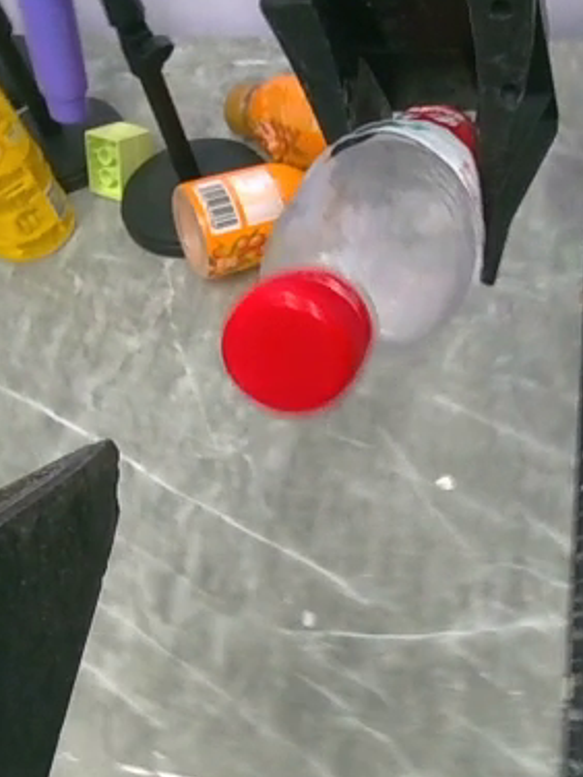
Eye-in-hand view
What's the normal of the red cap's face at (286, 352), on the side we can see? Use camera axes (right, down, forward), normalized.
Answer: x=-0.27, y=0.43, z=-0.86
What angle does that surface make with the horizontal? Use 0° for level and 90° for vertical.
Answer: 58°.
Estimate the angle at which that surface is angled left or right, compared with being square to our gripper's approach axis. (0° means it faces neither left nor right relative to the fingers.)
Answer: 10° left.
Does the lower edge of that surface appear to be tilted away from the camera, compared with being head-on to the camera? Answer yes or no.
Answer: Yes.
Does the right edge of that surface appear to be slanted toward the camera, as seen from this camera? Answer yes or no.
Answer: Yes.
